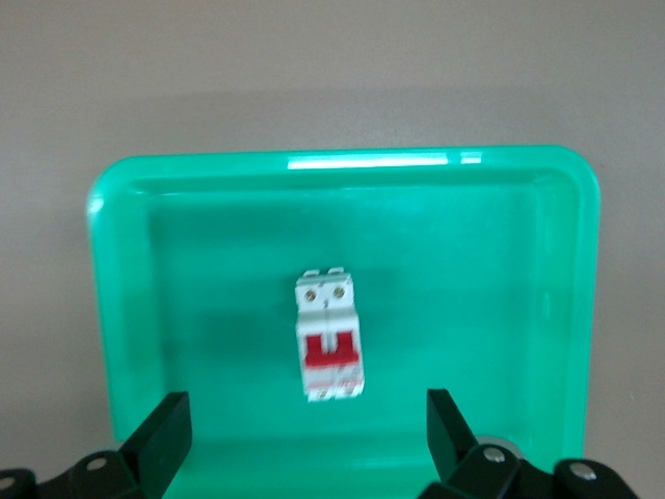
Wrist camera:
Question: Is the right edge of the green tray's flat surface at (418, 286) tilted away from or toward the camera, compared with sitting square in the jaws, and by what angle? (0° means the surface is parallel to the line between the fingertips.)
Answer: Away from the camera by 1°

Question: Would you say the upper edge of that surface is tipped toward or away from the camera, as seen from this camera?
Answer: Toward the camera

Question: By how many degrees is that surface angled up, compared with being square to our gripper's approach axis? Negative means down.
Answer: -2

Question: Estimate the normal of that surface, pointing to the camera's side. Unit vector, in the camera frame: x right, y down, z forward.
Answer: (0.02, 0.14, -0.99)

